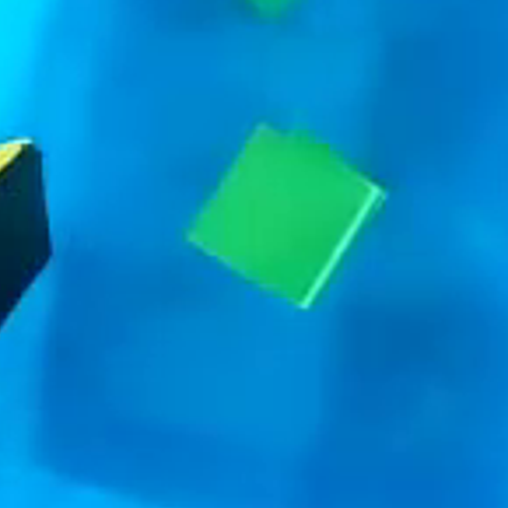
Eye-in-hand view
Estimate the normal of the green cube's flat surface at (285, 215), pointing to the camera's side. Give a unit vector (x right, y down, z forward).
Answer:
(-0.15, 0.03, -0.99)
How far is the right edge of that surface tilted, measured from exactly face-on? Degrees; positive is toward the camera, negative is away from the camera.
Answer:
6
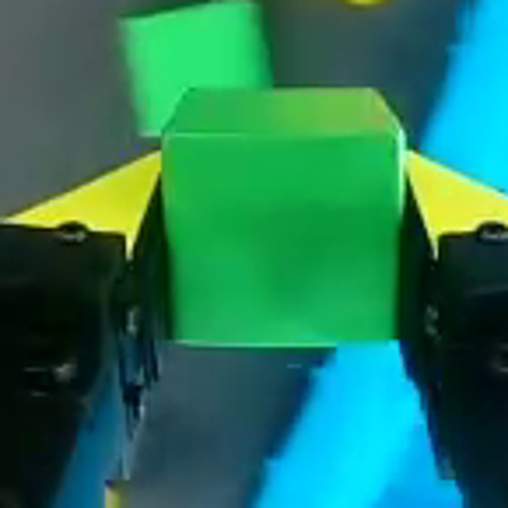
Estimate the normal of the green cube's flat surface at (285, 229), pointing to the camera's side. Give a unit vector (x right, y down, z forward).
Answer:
(-0.06, 0.40, -0.92)
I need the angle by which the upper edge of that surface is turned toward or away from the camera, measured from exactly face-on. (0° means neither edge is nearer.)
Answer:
21° toward
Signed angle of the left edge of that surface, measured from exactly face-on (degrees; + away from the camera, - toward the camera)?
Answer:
1
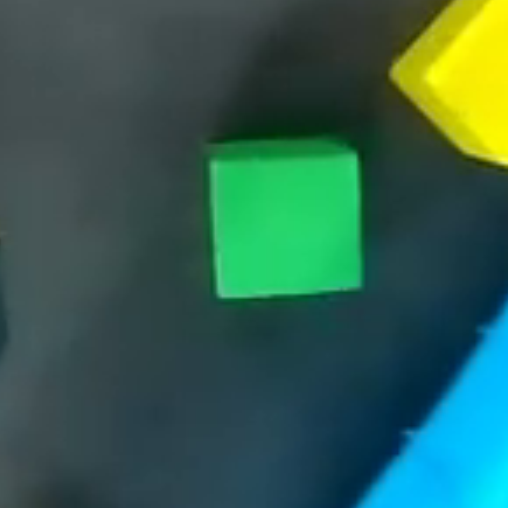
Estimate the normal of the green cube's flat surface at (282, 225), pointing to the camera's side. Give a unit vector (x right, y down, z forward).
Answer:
(0.07, 0.28, -0.96)
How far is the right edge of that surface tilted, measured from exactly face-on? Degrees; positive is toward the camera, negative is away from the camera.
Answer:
-6
